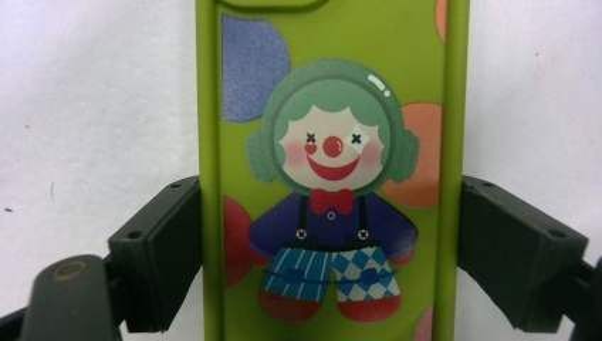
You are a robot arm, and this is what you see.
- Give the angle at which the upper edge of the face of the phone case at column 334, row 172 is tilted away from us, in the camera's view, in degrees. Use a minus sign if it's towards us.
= -6
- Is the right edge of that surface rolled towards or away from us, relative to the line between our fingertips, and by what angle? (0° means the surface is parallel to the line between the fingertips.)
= Towards us by 1 degree
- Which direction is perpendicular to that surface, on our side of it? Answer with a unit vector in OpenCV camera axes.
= x=-0.01, y=0.09, z=-1.00
